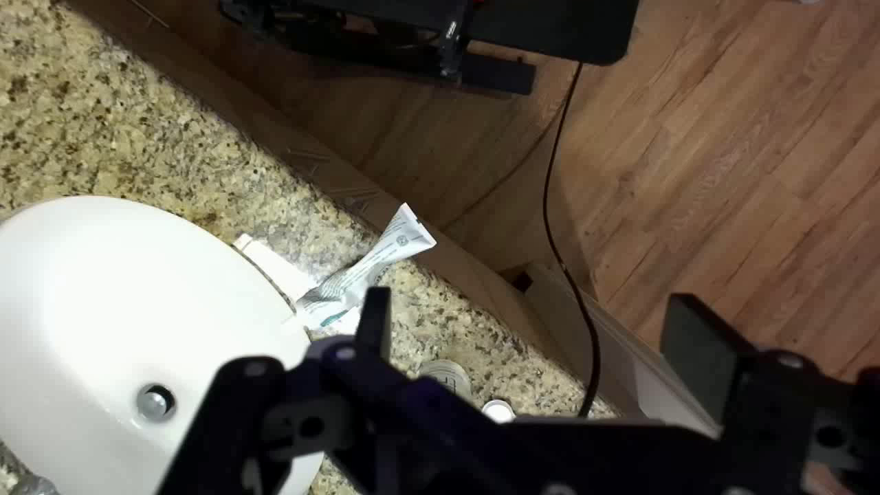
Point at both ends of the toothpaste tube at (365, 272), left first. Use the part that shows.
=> (305, 325) and (421, 221)
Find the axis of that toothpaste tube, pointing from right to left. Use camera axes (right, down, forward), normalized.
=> x=-0.74, y=0.64, z=0.20
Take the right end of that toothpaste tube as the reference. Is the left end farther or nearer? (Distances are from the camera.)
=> Farther
